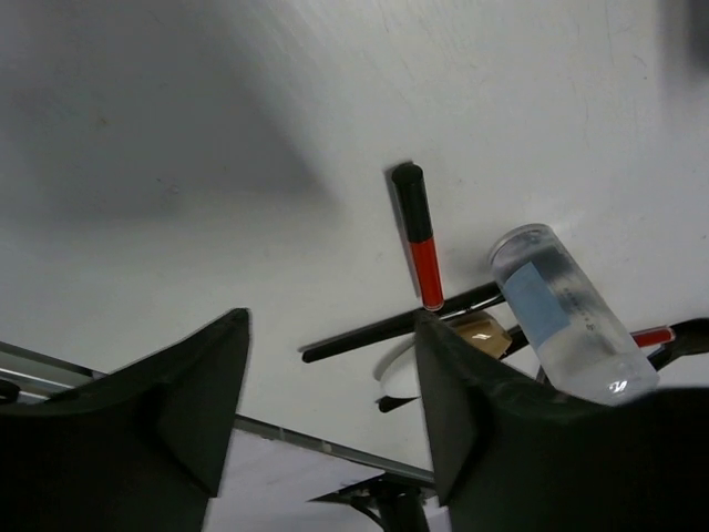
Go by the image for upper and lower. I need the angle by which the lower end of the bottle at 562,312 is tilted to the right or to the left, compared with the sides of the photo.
32 degrees to the right.
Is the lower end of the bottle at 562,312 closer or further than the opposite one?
Closer.
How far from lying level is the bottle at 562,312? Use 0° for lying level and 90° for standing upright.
88 degrees.
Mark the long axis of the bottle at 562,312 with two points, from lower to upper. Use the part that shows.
619,405 and 511,230
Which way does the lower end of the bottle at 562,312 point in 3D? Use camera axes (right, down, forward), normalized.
[0.20, 0.74, -0.64]
